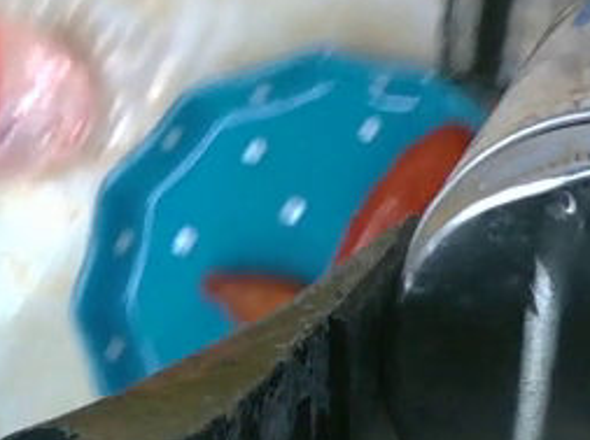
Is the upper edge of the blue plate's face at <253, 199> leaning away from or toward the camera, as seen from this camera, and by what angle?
Toward by 2 degrees
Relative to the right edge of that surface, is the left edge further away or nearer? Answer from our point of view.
Further away
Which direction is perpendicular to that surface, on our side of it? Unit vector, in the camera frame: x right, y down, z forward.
x=-0.27, y=0.06, z=-0.96
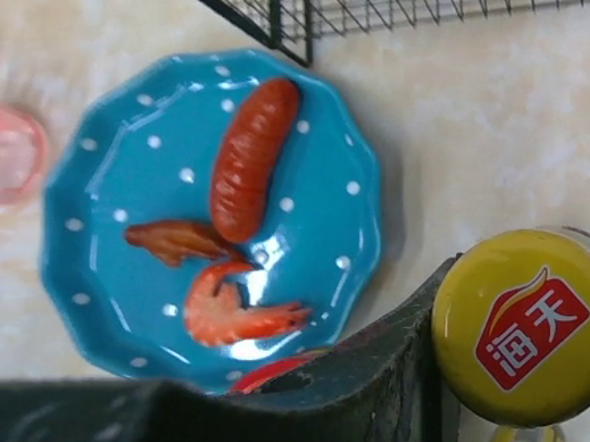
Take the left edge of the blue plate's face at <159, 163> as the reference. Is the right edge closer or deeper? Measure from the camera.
Closer
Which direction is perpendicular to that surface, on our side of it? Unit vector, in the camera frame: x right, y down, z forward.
x=-0.45, y=-0.06, z=-0.89
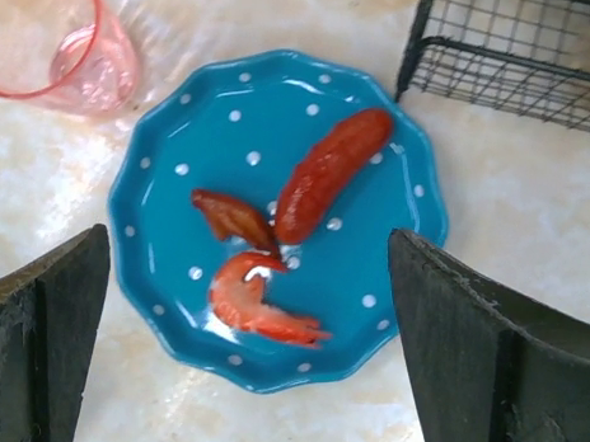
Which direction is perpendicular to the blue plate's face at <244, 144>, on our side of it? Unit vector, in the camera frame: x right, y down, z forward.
x=-0.08, y=-0.05, z=-1.00
